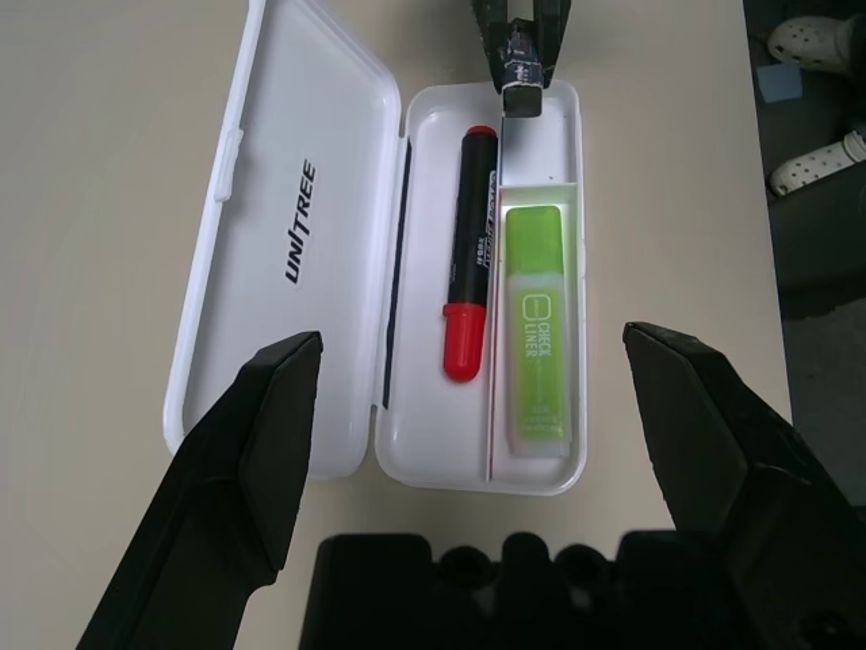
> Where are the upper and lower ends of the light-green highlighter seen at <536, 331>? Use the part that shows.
<533, 207> and <539, 456>
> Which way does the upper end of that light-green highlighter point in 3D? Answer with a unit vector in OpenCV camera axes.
x=0.02, y=-0.97, z=0.23
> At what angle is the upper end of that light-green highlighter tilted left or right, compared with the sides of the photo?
2° left
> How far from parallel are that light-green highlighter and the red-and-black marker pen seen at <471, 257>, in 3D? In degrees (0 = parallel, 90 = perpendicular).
5°
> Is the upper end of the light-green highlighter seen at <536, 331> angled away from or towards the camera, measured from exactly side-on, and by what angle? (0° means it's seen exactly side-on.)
13° away
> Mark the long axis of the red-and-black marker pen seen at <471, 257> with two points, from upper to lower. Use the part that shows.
<482, 126> and <460, 381>
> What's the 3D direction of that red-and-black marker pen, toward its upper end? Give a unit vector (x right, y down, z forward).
x=0.10, y=-0.96, z=0.27
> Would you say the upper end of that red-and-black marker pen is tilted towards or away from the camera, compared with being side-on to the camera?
Away
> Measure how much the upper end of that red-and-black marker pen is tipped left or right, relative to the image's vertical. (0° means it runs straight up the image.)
5° right
